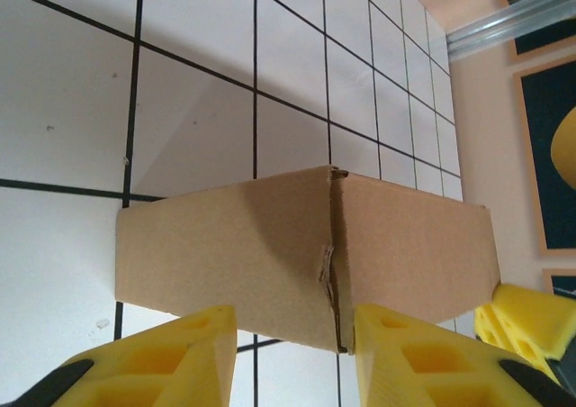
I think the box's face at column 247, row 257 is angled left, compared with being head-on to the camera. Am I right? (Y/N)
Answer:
Y
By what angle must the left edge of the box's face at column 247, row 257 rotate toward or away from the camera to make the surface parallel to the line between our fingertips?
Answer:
Turn it toward the camera by 43°
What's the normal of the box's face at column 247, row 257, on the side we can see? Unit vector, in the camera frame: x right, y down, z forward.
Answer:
x=-0.68, y=-0.03, z=-0.73
